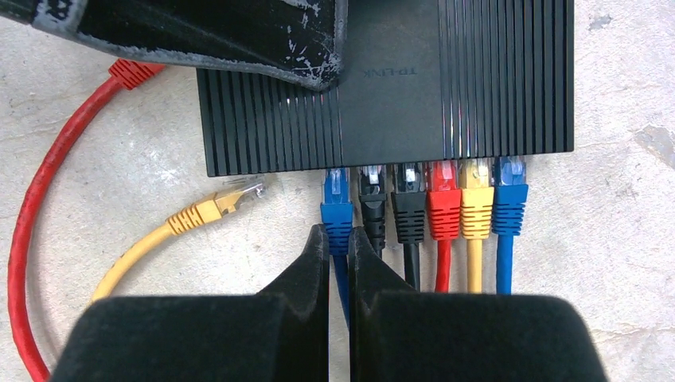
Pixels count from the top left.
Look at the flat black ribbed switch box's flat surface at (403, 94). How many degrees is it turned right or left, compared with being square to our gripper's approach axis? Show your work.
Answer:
Normal (right, down, forward): x=-0.02, y=0.12, z=-0.99
Fingers: x=0.01, y=-0.72, z=0.70
Result: 0°
